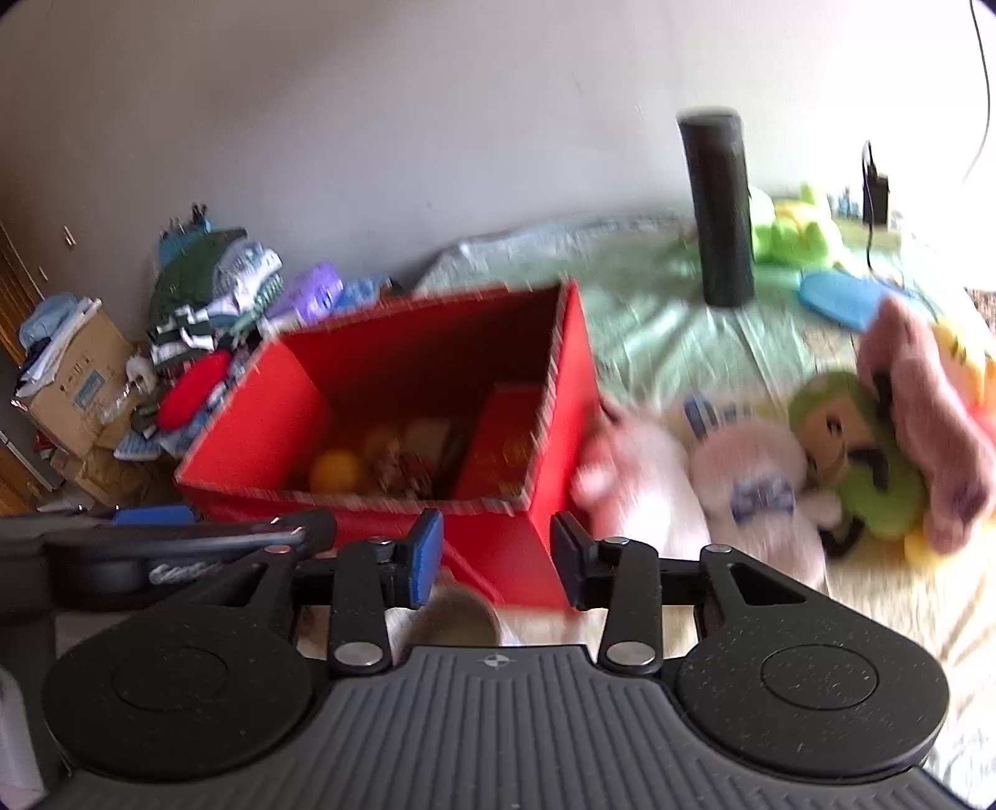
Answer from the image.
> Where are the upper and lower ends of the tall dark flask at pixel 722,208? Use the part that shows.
706,110 and 729,307
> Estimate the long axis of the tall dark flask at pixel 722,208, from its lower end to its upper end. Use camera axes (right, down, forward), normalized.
x=-0.33, y=-0.70, z=-0.64
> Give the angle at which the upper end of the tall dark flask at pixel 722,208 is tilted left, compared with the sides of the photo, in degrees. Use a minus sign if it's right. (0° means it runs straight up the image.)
7
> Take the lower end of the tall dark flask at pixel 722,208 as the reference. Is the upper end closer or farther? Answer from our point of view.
Closer
